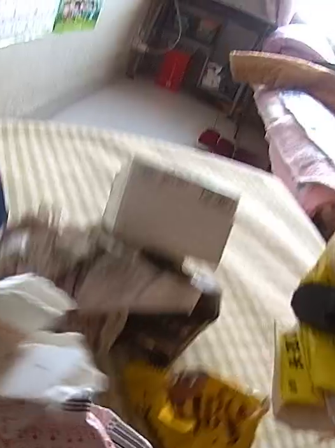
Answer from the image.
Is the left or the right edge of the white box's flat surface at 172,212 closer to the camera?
Left
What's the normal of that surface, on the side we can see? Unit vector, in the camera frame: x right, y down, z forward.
x=0.22, y=0.02, z=-0.97
